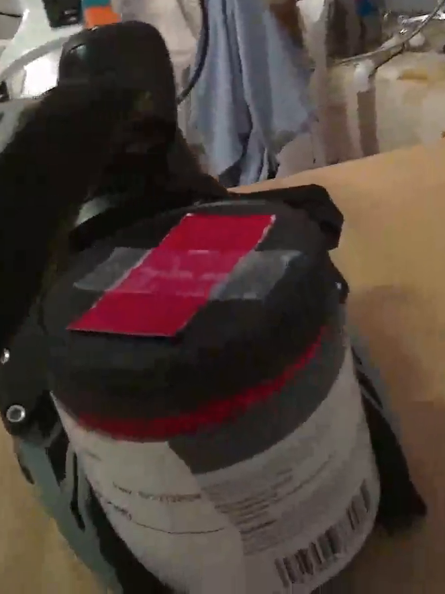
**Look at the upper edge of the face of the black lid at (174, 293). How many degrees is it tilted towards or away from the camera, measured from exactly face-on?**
58 degrees away

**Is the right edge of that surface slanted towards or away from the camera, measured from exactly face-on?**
towards

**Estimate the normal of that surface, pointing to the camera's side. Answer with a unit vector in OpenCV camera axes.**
x=-0.23, y=-0.82, z=-0.53

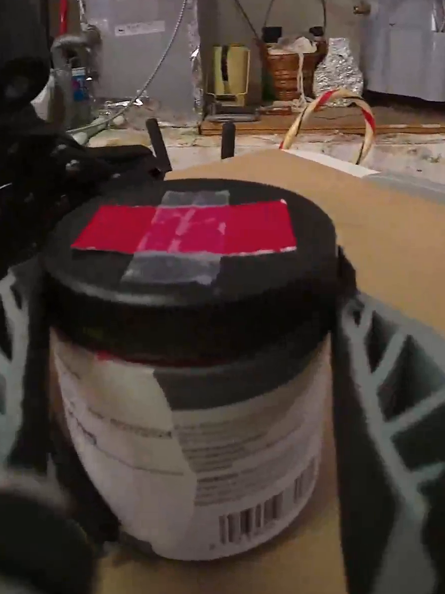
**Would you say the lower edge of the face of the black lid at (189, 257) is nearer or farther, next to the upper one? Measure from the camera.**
nearer

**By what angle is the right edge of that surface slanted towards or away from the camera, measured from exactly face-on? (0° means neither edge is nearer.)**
5 degrees towards

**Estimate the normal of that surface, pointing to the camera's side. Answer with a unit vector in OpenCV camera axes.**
x=-0.01, y=-0.80, z=-0.60

